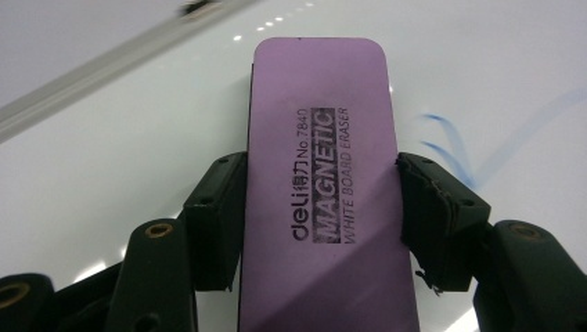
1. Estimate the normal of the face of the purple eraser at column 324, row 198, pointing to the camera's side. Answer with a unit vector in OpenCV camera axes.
(0.01, -0.31, -0.95)
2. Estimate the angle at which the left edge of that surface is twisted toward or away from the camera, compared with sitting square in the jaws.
Toward by 1°.
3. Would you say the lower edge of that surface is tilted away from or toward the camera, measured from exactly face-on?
Toward.
